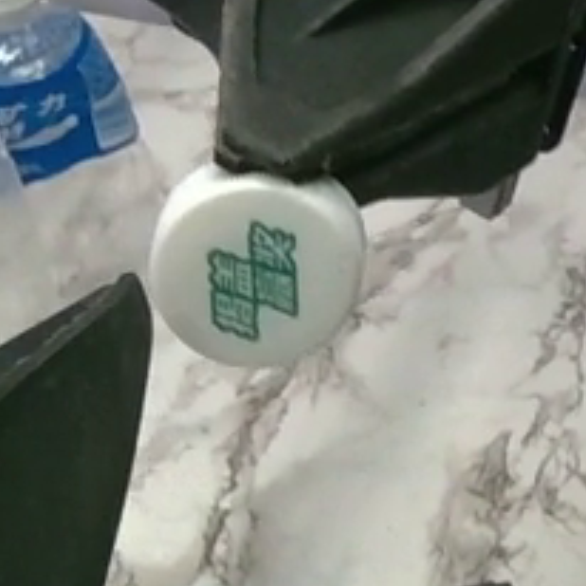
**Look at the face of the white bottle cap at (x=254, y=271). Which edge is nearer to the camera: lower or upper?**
upper

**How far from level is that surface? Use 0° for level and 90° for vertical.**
72°

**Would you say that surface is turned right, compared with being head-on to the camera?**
no

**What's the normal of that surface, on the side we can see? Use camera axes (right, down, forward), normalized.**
x=-0.22, y=0.41, z=-0.89

